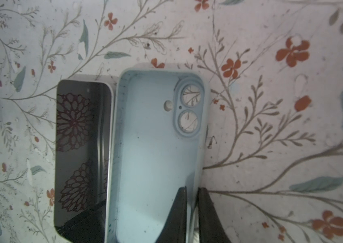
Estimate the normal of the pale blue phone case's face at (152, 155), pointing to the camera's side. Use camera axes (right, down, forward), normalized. x=-0.42, y=0.03, z=-0.91
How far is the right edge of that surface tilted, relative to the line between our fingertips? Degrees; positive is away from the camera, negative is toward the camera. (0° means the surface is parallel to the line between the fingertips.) -17
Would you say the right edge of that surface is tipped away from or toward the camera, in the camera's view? toward
